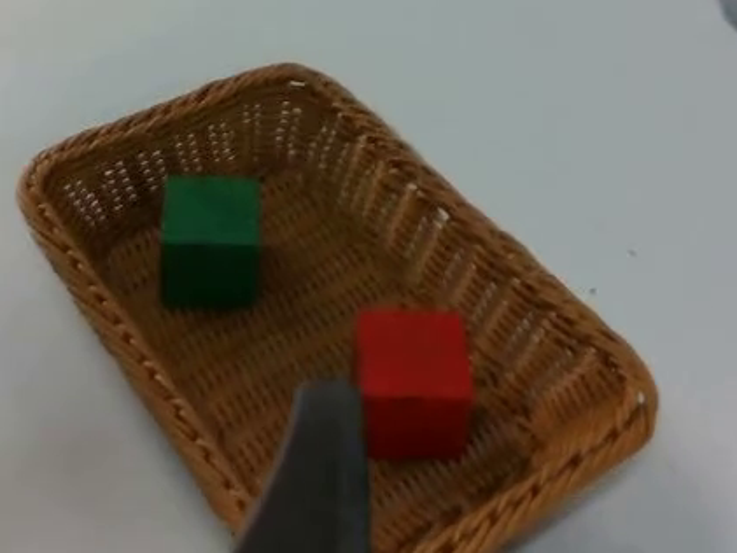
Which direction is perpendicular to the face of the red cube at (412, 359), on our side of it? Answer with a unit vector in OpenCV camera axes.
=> (0.07, -0.65, -0.76)
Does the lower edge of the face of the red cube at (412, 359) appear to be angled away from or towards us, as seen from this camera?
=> Towards.
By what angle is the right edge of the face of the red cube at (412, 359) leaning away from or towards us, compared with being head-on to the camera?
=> Away by 7°.
